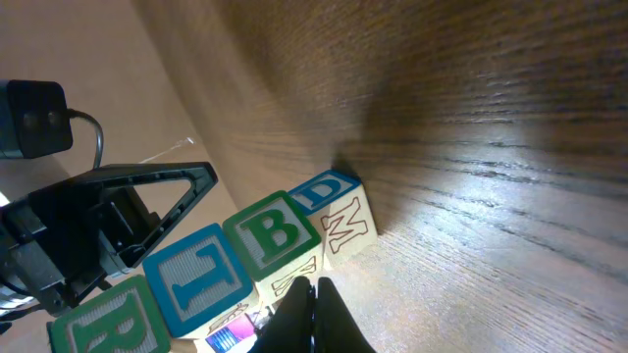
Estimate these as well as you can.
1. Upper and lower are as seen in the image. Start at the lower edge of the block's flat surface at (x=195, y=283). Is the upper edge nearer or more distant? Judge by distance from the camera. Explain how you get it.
Normal (right, down, forward): [0.09, -0.54, -0.84]
Result: more distant
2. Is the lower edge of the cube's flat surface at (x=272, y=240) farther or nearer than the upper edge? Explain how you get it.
Normal (right, down, forward): [0.06, -0.60, -0.80]
Result: nearer
